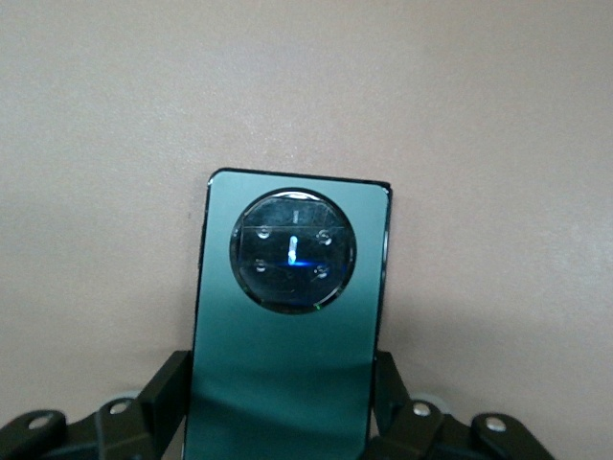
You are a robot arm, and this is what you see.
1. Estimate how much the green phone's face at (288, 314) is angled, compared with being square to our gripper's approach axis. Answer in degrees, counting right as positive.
0
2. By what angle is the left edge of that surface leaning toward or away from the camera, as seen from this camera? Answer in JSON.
{"direction": "away", "degrees": 3}
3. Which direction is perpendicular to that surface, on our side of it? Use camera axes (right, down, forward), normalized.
x=0.00, y=0.00, z=-1.00
